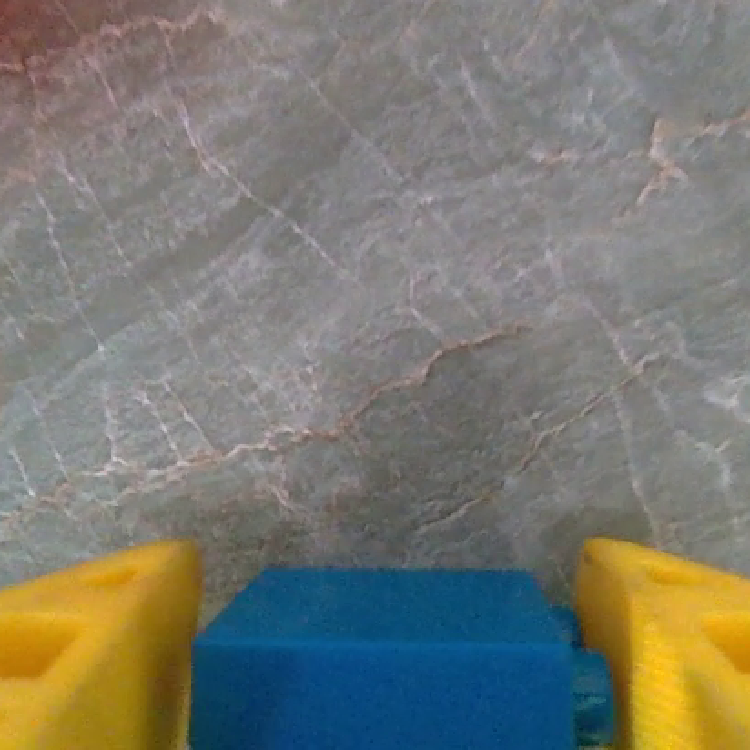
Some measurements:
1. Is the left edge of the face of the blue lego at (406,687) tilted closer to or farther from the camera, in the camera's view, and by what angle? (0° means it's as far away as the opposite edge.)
0°.
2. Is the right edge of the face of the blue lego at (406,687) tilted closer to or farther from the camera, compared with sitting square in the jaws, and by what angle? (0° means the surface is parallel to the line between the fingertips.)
2° closer.
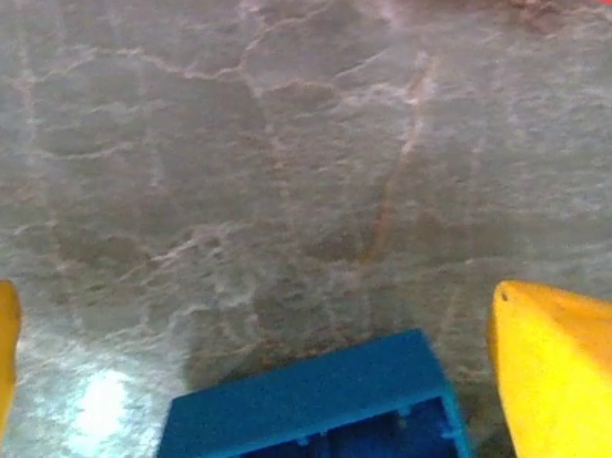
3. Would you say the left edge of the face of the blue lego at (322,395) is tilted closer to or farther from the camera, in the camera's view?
Farther.
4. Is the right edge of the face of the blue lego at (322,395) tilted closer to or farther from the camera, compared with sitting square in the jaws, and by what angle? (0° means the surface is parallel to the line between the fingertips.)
17° closer.
